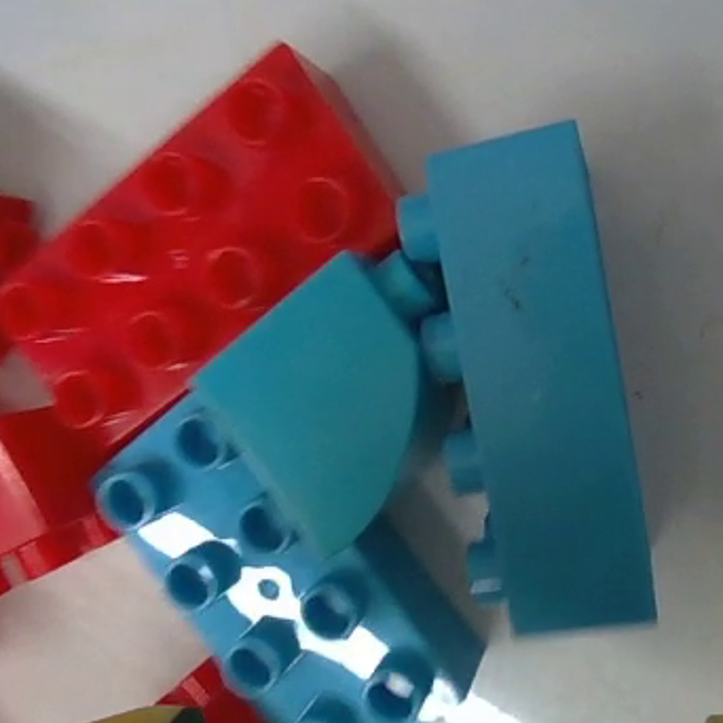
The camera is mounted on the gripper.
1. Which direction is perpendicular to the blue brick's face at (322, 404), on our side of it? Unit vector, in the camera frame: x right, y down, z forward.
(-0.28, 0.07, -0.96)
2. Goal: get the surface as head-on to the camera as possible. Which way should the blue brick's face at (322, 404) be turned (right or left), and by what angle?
Turn it right by 19 degrees
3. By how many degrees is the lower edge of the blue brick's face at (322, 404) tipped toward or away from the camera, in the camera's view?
Away by 7 degrees
